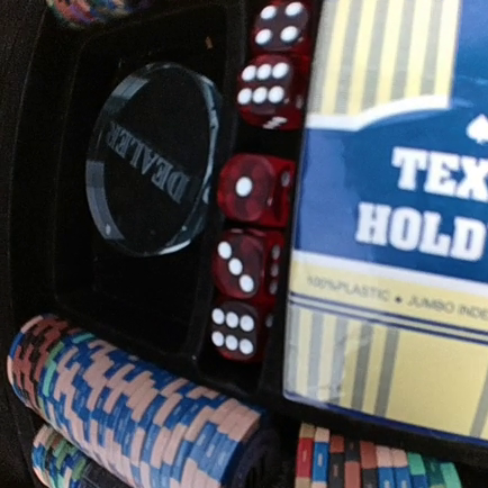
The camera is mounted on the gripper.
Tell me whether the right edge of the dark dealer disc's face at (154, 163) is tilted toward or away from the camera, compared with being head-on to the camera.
Toward the camera.
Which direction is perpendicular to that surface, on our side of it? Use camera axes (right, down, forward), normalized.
(-0.55, 0.05, -0.83)
